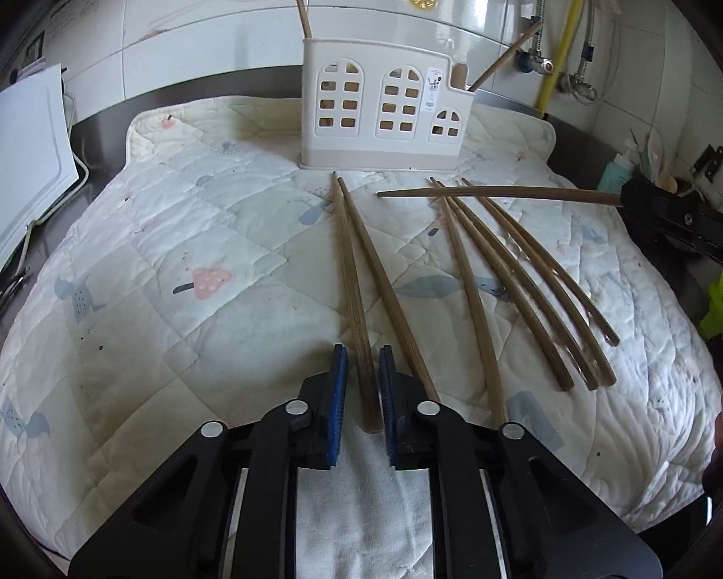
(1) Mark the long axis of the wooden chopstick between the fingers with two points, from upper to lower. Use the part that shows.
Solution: 336,180 and 376,432
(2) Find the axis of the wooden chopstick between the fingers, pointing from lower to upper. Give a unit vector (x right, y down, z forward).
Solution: [-0.13, -0.72, 0.68]
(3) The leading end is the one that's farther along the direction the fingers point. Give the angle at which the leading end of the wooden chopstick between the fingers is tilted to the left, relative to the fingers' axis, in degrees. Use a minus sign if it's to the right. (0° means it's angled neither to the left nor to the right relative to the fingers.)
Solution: 9
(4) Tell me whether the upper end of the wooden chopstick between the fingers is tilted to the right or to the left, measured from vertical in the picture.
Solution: To the left.
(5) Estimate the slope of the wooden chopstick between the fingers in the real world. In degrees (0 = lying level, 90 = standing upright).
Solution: 0°.
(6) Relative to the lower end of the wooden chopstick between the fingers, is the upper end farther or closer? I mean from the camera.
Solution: Farther.
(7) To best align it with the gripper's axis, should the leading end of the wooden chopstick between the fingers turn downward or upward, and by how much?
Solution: Turn it downward by 30°.
